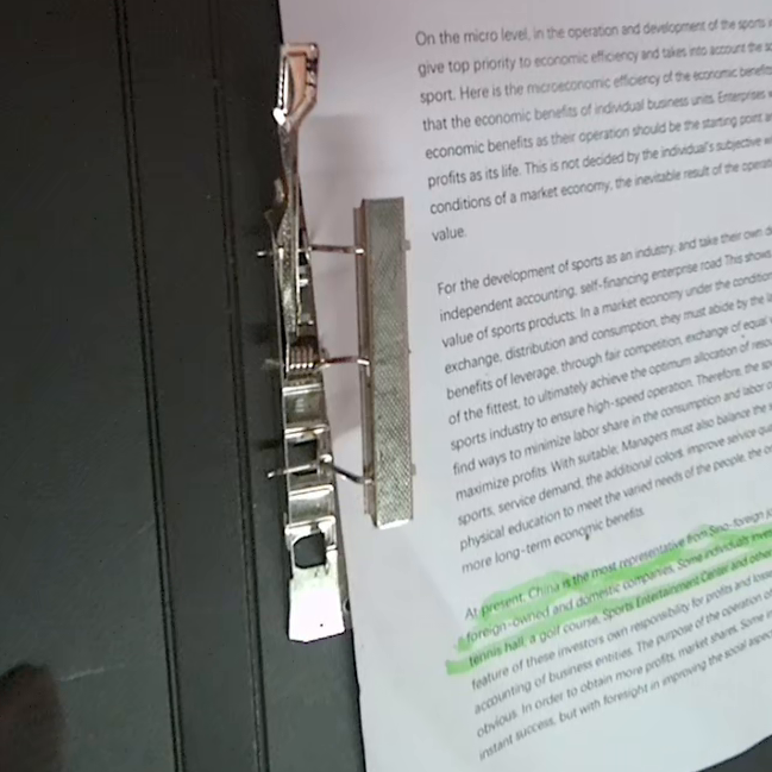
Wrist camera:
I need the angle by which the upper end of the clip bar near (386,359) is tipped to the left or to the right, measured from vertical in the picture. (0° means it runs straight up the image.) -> 1 degree left.
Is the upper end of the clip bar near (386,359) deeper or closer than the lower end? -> Closer.
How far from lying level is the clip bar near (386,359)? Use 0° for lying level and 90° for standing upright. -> 2 degrees.
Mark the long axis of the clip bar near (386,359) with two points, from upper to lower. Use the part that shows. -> (382,198) and (390,527)
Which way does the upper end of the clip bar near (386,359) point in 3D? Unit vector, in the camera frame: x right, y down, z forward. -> (-0.03, -0.96, -0.27)
